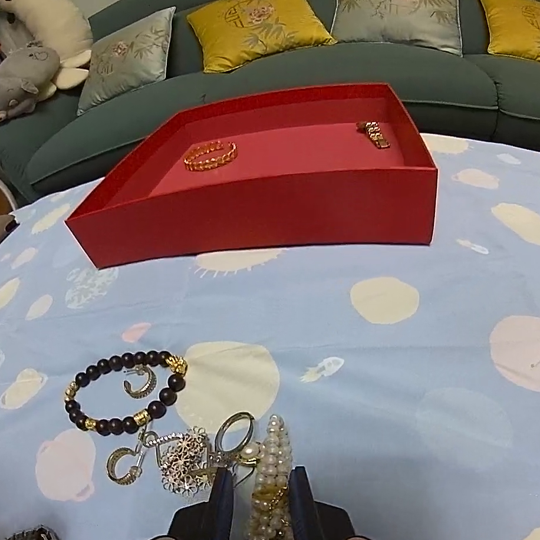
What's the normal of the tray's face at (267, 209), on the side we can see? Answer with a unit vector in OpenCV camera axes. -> (-0.16, 0.68, -0.72)
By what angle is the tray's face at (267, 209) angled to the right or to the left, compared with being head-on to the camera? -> left by 11 degrees
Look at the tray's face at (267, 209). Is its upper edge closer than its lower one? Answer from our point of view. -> yes
